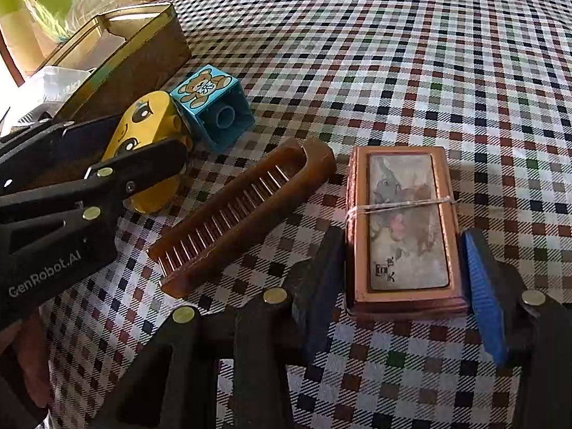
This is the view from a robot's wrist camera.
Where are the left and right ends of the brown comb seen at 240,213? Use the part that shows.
156,282 and 329,147

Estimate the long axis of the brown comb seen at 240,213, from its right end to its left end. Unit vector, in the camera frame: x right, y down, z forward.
[-0.78, 0.61, -0.09]

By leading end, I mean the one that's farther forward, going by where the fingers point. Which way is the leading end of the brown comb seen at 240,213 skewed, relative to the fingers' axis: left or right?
right

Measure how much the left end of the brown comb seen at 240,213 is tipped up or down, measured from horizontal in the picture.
38° down

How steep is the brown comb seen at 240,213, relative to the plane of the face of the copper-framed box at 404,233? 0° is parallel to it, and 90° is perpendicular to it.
1°

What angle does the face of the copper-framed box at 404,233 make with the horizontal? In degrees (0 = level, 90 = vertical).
2°

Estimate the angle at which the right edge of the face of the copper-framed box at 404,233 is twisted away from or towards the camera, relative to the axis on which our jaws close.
1° away

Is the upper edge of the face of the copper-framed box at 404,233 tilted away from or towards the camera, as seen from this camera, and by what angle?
26° away

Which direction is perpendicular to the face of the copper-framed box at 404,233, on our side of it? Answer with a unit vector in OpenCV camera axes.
[-0.27, -0.50, -0.83]

